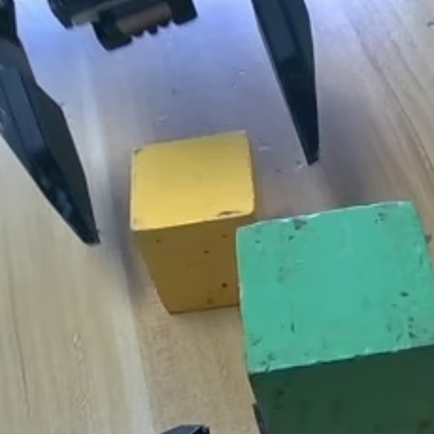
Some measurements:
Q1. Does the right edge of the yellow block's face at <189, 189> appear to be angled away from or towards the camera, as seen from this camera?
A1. Towards.

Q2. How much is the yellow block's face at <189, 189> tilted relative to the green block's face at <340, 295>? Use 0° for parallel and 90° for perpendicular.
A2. 1 degree.

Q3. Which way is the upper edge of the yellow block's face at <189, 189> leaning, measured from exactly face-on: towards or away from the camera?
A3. Away.

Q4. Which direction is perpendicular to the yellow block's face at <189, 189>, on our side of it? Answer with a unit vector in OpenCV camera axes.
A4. [-0.19, -0.69, -0.70]

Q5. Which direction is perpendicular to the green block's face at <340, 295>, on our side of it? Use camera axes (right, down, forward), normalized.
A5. [-0.18, -0.71, -0.68]

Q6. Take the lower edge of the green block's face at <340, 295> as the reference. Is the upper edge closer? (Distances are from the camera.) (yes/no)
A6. No.

